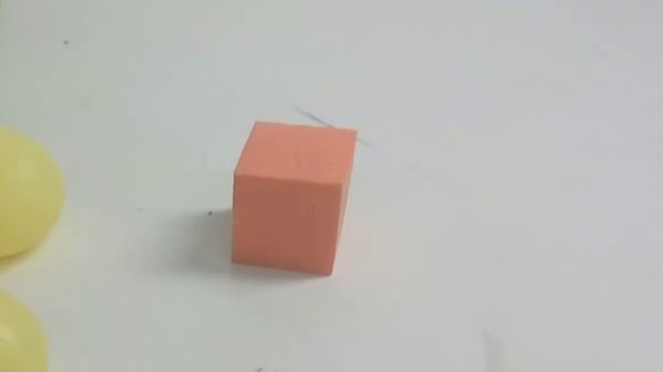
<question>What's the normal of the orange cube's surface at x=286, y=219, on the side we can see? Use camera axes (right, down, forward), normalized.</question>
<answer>[-0.04, 0.55, -0.83]</answer>
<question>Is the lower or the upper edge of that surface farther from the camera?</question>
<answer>lower</answer>
